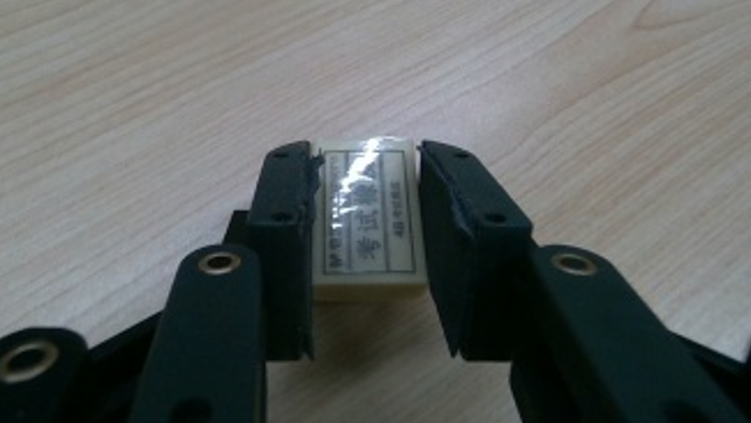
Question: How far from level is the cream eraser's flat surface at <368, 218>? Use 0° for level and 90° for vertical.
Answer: 4°

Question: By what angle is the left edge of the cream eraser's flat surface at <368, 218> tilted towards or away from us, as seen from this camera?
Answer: 5° towards

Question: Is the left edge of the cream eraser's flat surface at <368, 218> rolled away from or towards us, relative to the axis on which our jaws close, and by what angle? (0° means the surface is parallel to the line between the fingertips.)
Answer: 0°

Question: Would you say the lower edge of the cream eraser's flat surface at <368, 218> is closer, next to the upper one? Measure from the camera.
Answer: yes

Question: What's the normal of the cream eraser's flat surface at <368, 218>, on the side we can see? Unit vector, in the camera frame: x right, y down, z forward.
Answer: x=0.09, y=-0.50, z=-0.86

